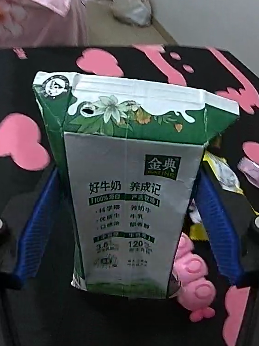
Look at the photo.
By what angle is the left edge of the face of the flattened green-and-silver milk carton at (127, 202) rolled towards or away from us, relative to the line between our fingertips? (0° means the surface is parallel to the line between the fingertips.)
4° away from us.
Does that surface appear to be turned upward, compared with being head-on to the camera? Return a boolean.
False
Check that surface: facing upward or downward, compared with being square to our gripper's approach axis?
Downward.
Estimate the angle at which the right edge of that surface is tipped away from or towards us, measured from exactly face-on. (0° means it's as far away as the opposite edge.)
4° towards us.
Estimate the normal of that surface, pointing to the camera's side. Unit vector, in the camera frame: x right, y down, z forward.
[-0.05, 0.61, -0.79]
